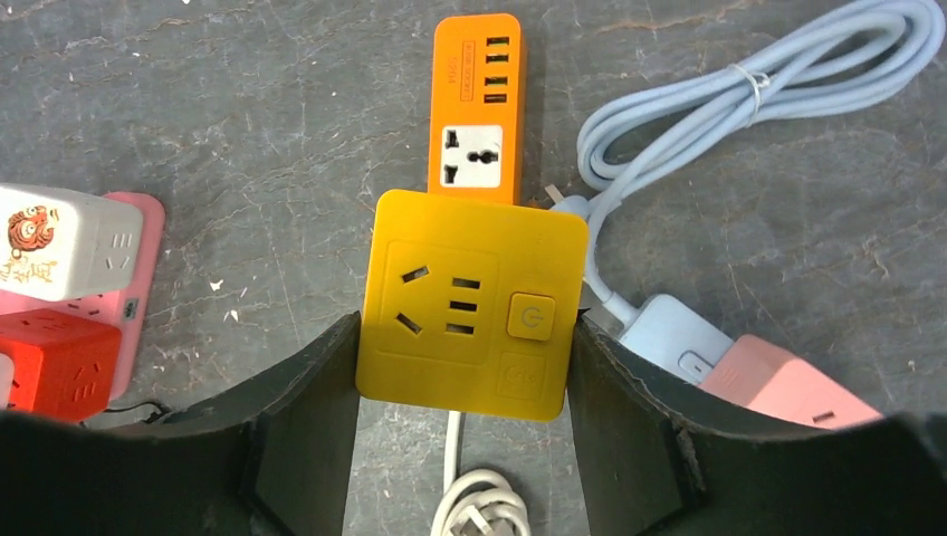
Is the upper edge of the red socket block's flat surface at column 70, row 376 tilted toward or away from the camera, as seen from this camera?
Toward the camera.
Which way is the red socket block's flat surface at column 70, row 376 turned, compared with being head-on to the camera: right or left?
Right.
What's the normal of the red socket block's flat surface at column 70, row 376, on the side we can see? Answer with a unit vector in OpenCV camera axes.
x=0.97, y=0.23, z=0.02
